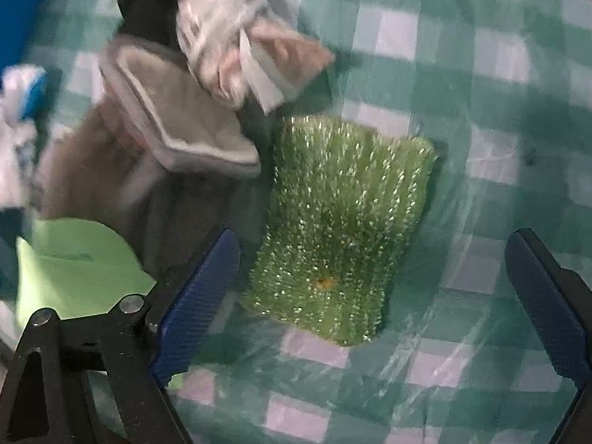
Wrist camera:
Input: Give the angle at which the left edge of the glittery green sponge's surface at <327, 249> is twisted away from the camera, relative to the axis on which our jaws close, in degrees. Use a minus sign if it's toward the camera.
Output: 1
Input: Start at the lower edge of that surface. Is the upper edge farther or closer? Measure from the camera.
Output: Closer
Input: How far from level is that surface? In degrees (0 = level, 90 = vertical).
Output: 2°
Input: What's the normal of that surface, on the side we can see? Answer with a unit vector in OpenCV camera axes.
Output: [-0.22, 0.09, -0.97]
